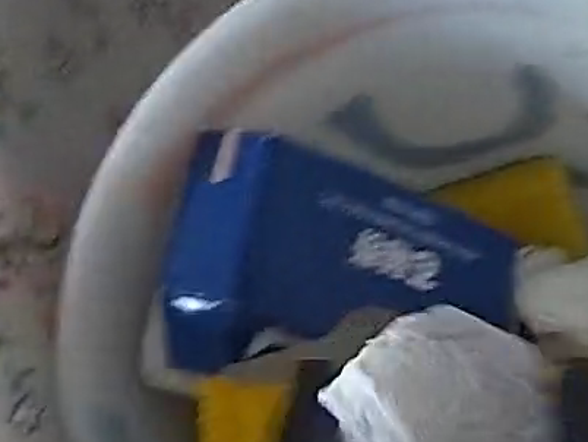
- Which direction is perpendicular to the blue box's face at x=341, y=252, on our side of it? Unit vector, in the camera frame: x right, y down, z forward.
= x=0.40, y=-0.10, z=-0.91
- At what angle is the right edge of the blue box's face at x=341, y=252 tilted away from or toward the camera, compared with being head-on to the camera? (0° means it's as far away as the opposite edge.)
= 26° away
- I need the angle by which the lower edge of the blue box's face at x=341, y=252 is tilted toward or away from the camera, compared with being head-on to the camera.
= 4° toward
